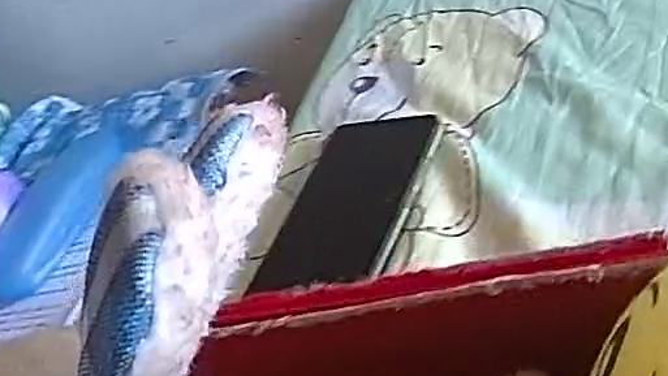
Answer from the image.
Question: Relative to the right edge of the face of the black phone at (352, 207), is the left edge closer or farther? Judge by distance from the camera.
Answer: farther

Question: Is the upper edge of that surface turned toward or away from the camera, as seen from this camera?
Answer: away

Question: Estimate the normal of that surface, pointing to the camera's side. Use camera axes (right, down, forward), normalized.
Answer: [-0.43, -0.71, -0.56]

